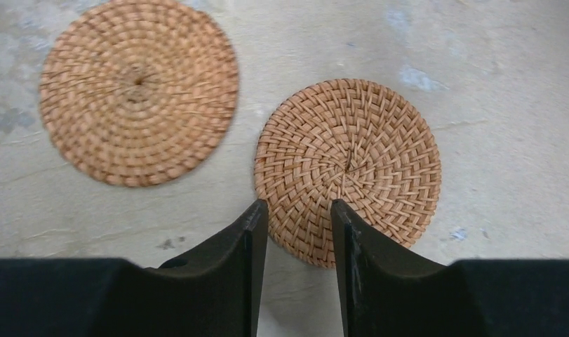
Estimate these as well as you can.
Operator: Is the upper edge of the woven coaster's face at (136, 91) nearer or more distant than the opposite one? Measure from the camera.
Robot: More distant
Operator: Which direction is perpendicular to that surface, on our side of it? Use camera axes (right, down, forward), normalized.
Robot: x=-0.06, y=-0.15, z=-0.99
